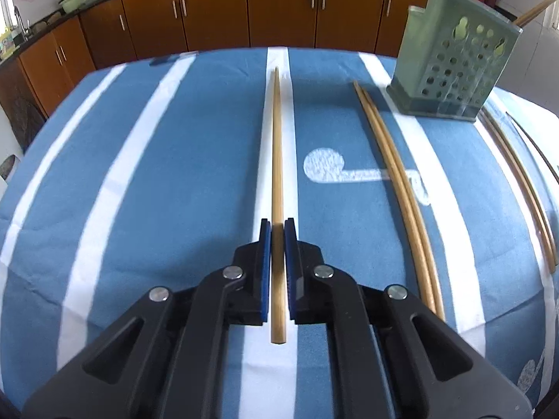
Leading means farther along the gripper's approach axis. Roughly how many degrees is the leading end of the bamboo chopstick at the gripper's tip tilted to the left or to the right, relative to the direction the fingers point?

0°

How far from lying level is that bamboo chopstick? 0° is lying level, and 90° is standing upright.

8°

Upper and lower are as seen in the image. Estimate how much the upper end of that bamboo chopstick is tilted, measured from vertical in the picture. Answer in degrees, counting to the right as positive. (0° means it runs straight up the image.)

-1

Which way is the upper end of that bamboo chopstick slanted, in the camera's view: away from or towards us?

Away

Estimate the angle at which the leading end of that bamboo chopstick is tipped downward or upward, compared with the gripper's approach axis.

Up by 28°

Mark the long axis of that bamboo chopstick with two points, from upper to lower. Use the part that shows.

x=276, y=67 and x=279, y=344

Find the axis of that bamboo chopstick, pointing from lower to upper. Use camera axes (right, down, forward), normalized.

x=-0.01, y=-0.80, z=0.60

